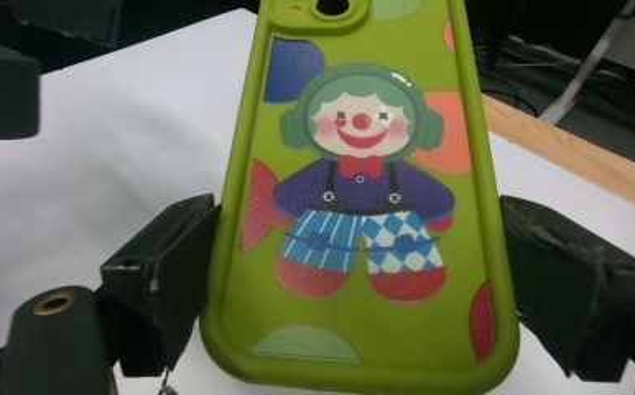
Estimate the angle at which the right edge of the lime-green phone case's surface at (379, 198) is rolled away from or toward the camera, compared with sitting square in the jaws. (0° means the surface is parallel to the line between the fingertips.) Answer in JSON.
{"direction": "toward", "degrees": 5}
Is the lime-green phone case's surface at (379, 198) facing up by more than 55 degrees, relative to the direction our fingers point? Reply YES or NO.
NO
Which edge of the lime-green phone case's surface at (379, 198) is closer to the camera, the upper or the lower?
Lower.
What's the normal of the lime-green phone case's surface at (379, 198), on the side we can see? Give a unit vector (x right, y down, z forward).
(-0.08, -0.41, -0.91)
